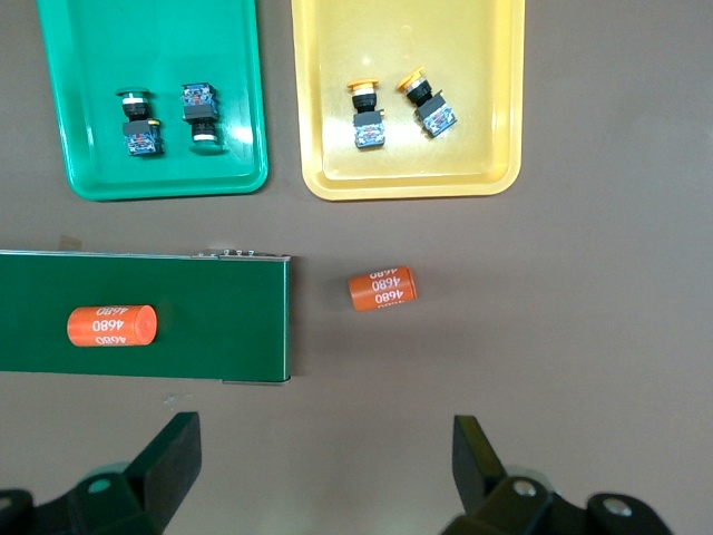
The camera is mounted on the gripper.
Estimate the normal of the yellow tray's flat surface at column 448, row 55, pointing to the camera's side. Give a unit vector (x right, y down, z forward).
(-0.02, 0.18, -0.98)
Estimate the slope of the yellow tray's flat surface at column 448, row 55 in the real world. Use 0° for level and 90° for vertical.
0 deg
